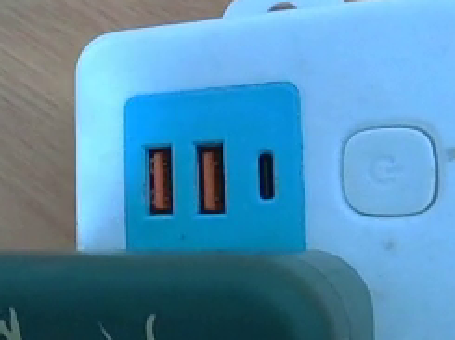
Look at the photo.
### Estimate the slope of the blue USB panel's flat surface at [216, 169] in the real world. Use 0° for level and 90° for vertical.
2°

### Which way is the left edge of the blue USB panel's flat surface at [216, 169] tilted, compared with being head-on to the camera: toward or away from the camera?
away from the camera

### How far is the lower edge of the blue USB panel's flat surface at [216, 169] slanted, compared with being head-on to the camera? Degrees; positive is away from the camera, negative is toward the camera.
-3

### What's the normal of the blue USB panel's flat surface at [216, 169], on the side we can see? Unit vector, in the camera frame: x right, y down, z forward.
(-0.25, -0.06, -0.97)

